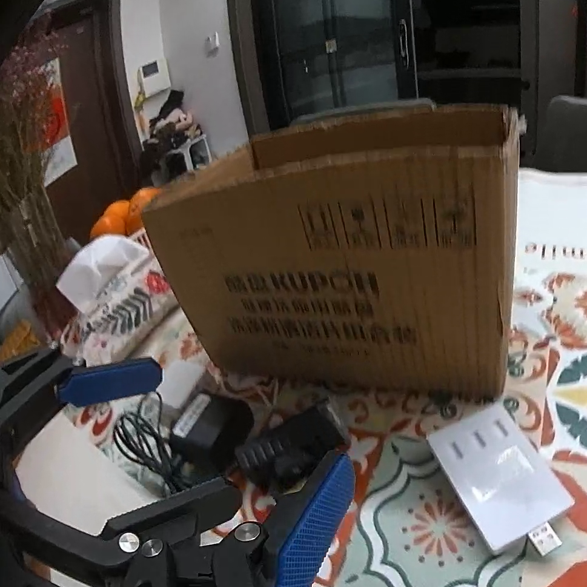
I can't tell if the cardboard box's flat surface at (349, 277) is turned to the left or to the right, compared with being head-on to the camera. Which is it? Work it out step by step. Normal (right, down, forward): [-0.44, 0.60, -0.67]
Result: Left
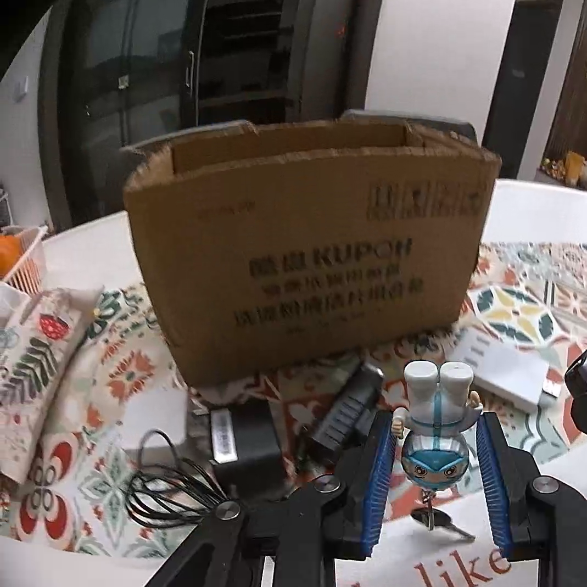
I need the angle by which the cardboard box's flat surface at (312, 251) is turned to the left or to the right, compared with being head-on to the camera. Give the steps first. Normal (right, down, forward): [0.18, 0.57, -0.80]
Result: Right by 14°
